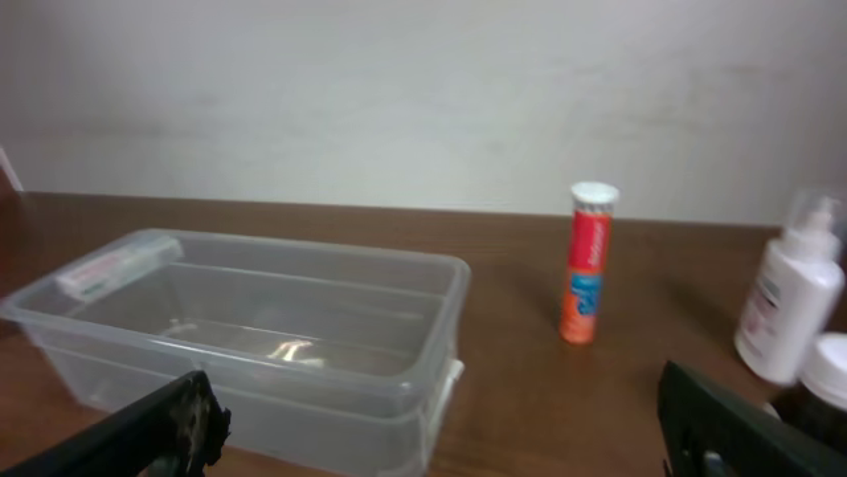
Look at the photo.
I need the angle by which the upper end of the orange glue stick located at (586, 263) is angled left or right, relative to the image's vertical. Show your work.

Ends: upper (597, 183); lower (574, 343)
Result: right by 8°

